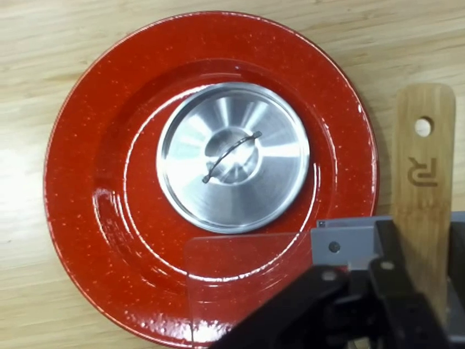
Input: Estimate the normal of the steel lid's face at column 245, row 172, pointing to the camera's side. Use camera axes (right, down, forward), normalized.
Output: x=-0.32, y=-0.17, z=-0.93
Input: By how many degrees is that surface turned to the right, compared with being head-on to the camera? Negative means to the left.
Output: -17
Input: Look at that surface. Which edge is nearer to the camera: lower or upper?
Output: The lower edge.
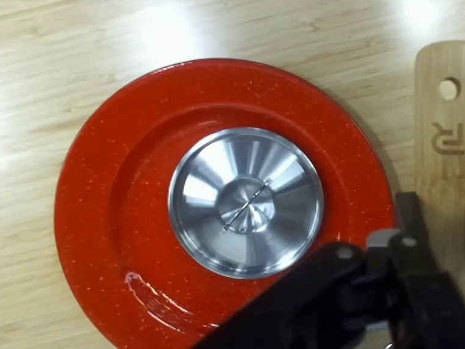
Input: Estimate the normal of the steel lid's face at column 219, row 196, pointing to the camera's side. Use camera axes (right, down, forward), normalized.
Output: x=-0.26, y=0.12, z=-0.96
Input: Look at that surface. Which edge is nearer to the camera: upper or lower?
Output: The upper edge.
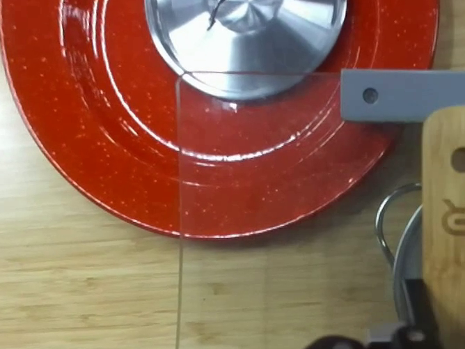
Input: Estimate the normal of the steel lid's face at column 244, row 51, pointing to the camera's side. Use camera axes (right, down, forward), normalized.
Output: x=-0.33, y=-0.12, z=-0.94
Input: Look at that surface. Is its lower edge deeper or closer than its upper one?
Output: Closer.
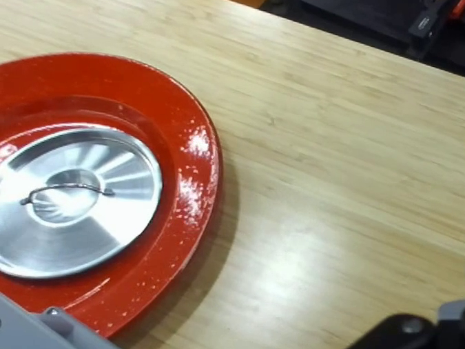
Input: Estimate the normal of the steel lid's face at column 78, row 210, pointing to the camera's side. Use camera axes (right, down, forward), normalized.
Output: x=-0.26, y=-0.56, z=-0.79
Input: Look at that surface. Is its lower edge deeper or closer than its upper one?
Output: Closer.
